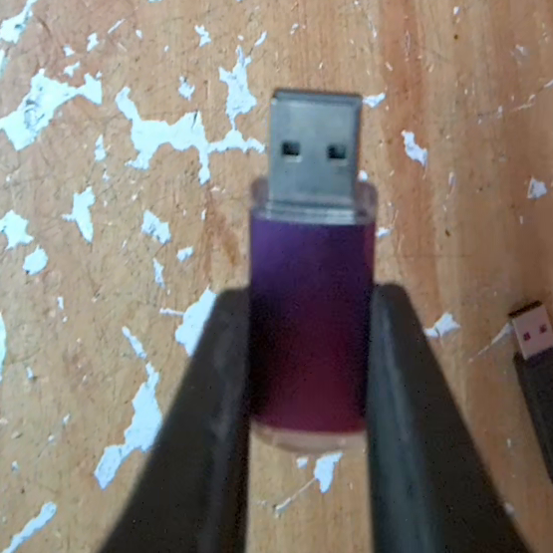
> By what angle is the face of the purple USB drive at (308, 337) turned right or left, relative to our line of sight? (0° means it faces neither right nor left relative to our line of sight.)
0 deg
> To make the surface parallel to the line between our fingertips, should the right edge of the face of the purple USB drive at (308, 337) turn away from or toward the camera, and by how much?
turn it 1 deg toward the camera
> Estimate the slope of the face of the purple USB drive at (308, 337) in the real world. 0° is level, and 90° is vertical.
12 deg
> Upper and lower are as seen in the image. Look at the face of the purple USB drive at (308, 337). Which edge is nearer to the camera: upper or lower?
the upper edge
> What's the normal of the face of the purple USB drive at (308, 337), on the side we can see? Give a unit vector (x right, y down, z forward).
(-0.04, 0.38, -0.93)
